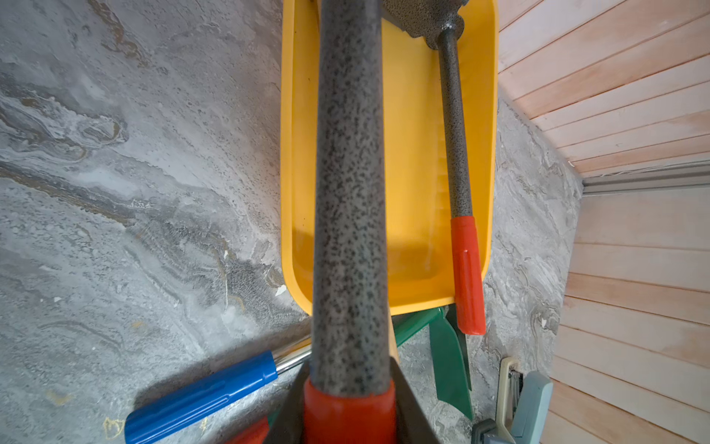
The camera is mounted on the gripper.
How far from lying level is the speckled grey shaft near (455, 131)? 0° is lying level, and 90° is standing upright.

12°

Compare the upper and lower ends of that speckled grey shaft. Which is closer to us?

lower

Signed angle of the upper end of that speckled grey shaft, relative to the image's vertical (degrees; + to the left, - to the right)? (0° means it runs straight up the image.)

5

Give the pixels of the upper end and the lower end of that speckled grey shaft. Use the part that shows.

(446, 29) and (462, 217)

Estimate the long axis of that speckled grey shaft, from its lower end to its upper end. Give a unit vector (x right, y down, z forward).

(-0.01, -0.98, 0.22)

